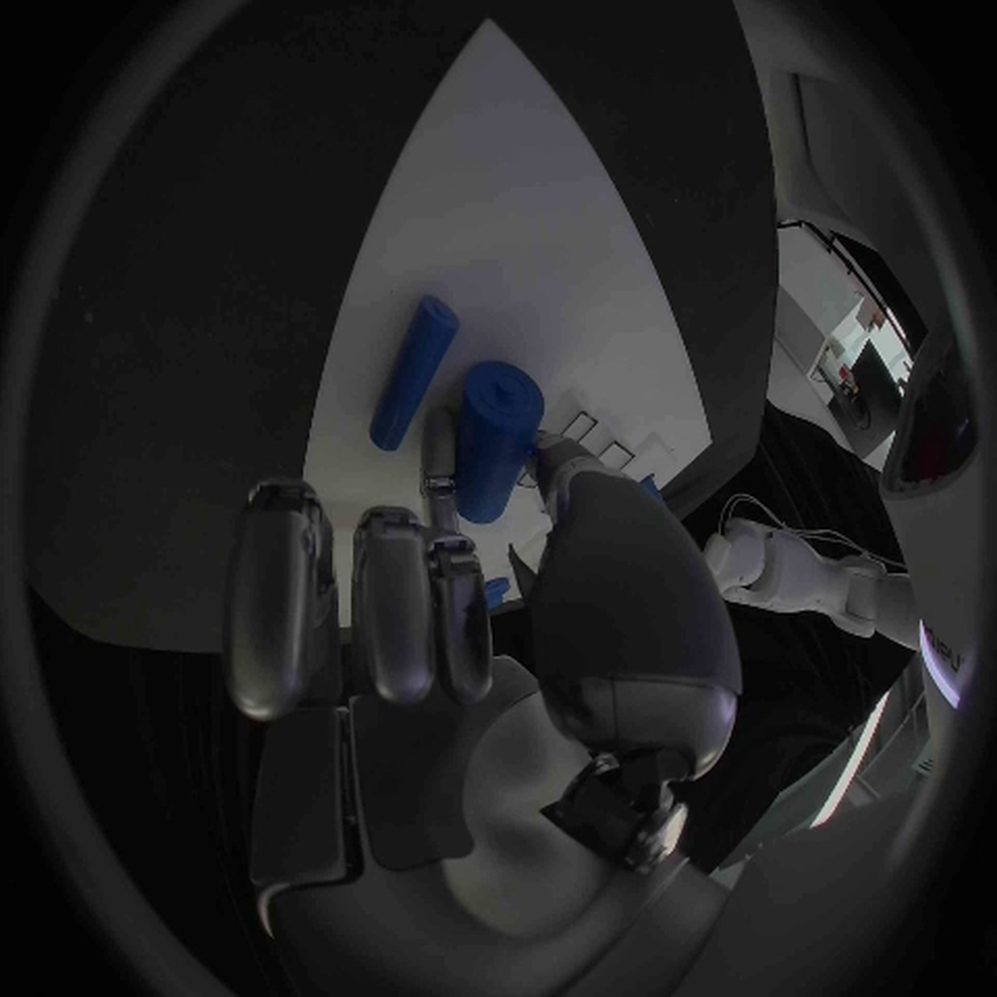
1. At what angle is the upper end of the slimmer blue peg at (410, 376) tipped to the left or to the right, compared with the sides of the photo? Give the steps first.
Ends: upper (442, 303); lower (382, 450)
Result: 22° to the right
